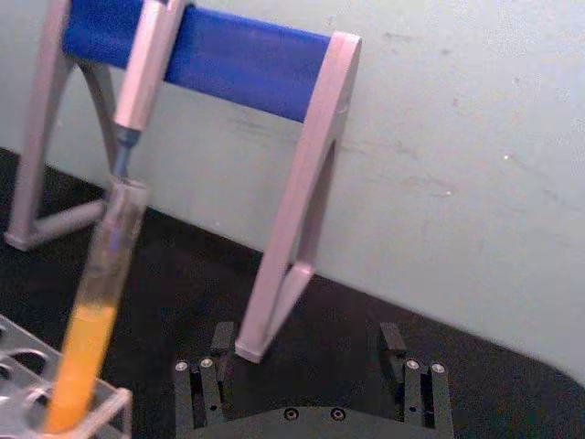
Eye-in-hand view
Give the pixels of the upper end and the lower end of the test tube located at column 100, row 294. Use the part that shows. column 131, row 180 and column 61, row 432
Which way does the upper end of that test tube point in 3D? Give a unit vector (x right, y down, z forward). x=0.35, y=-0.92, z=-0.18
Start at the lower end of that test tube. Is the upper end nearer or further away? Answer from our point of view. nearer
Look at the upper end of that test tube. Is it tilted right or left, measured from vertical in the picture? right
